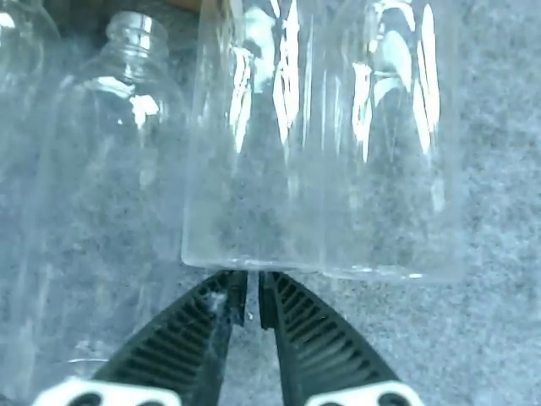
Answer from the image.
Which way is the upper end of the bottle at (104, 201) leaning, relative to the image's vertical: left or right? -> Right
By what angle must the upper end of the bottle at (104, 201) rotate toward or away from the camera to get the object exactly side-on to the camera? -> Turn it toward the camera by 5 degrees
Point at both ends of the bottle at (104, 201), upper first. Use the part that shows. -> (145, 15) and (62, 400)
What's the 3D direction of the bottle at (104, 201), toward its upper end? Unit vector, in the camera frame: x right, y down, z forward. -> x=0.15, y=-0.98, z=0.13
